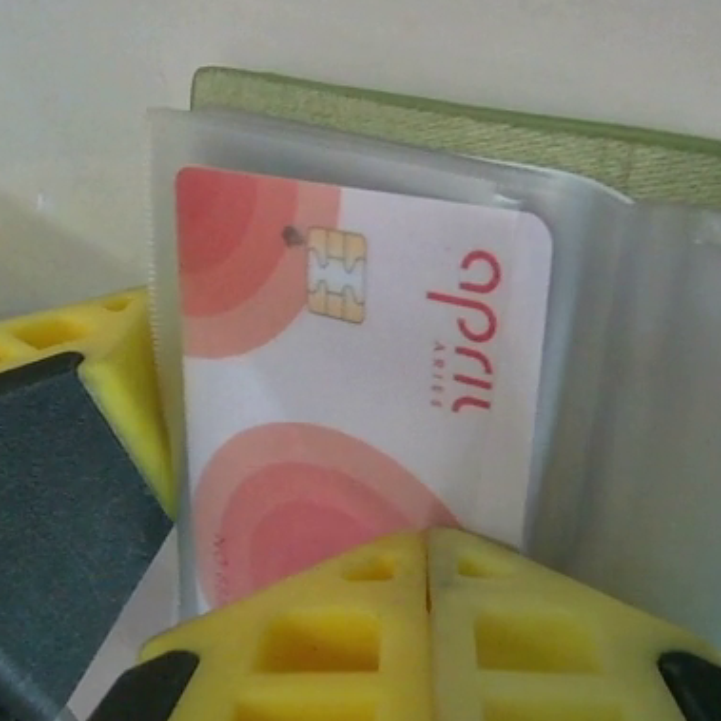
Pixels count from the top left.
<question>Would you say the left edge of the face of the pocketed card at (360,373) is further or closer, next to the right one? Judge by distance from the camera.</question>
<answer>Further</answer>
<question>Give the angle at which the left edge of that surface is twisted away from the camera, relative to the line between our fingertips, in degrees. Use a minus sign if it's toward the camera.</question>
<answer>25</answer>
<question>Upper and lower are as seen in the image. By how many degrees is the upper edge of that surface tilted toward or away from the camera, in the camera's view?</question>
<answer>21° toward</answer>
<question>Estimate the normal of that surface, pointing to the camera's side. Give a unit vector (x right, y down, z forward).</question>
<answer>[-0.49, 0.30, -0.82]</answer>
